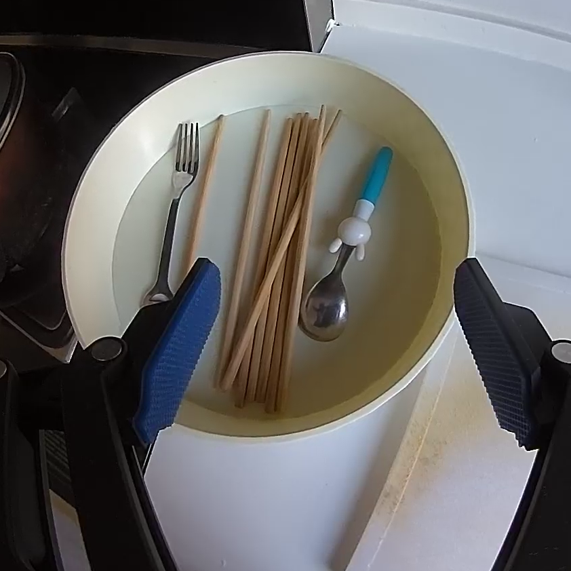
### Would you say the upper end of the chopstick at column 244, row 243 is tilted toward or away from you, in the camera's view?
Away.

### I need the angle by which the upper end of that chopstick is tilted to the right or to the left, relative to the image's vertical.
Right by 10°.

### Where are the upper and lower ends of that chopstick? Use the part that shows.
column 270, row 109 and column 223, row 377

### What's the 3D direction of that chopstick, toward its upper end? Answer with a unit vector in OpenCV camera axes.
x=0.12, y=-0.96, z=0.26

